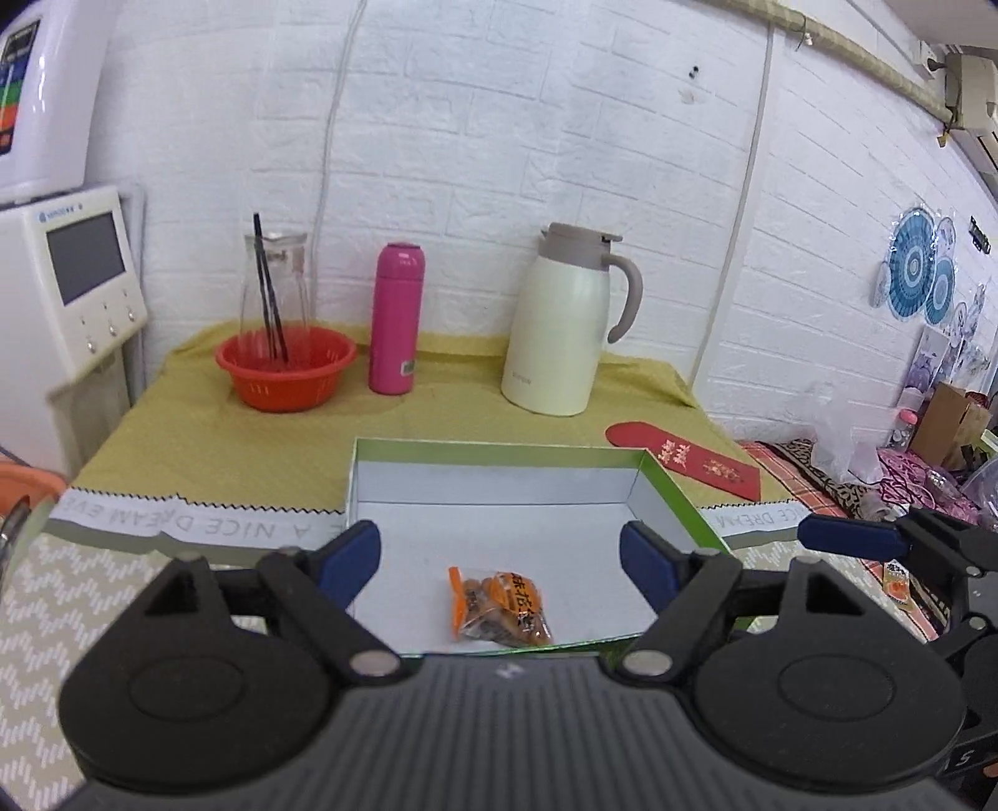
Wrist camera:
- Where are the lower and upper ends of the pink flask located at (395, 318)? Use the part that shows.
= (391, 394) and (402, 243)
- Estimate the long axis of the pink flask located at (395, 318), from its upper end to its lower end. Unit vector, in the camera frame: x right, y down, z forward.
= x=-0.13, y=0.91, z=0.39
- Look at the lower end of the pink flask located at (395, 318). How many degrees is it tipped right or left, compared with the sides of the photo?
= Left by 4°
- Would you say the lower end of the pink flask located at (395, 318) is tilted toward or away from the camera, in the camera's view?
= Away
